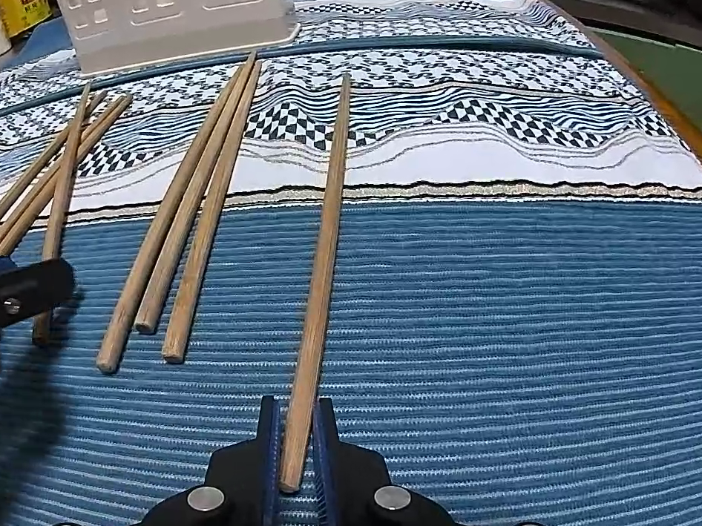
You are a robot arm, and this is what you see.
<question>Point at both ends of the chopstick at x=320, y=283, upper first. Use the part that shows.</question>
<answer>x=348, y=73 and x=288, y=492</answer>
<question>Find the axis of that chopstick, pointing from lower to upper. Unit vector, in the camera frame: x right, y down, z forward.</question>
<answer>(0.07, -0.74, 0.67)</answer>
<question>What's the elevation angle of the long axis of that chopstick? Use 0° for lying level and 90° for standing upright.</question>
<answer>0 degrees</answer>
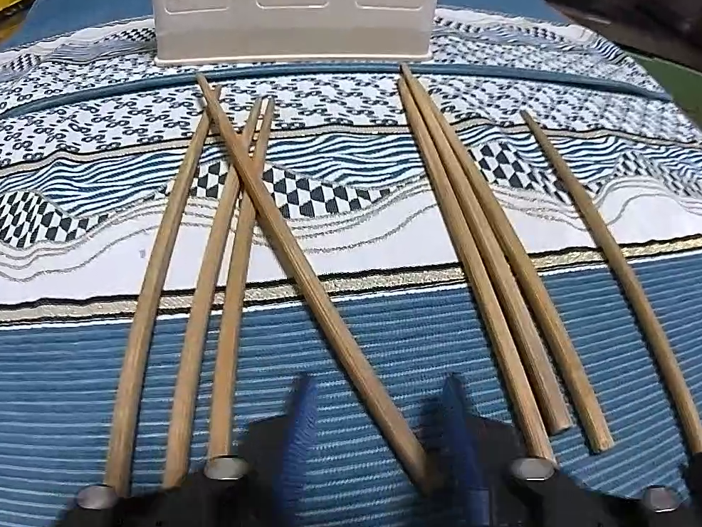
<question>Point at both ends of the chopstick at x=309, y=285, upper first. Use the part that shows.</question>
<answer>x=197, y=74 and x=433, y=489</answer>
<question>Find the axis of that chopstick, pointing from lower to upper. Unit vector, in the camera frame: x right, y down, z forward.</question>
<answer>(-0.47, -0.71, 0.52)</answer>
